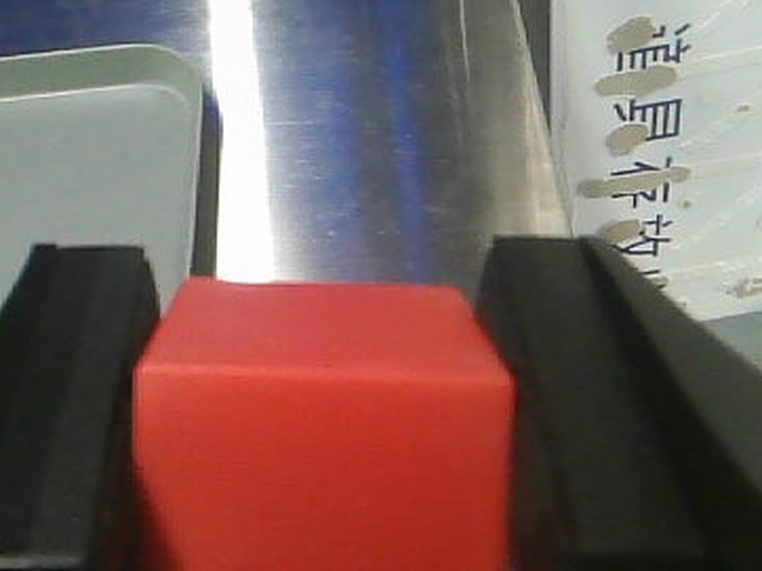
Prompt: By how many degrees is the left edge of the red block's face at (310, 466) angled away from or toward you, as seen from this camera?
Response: 2 deg toward me

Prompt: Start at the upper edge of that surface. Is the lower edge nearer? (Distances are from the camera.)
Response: no

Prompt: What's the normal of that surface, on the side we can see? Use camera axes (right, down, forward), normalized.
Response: (0.10, 0.33, -0.94)

